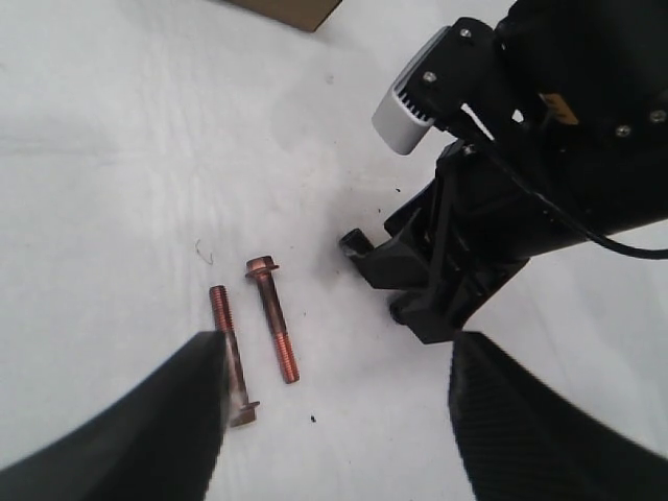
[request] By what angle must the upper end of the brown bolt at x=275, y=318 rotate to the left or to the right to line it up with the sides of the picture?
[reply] Turn it 16 degrees right
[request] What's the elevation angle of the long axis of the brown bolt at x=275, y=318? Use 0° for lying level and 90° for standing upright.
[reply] 2 degrees
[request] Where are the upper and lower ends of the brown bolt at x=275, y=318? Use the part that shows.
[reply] x=257, y=257 and x=293, y=382
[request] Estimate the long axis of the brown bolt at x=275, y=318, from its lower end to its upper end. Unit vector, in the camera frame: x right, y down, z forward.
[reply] (-0.29, -0.95, 0.10)
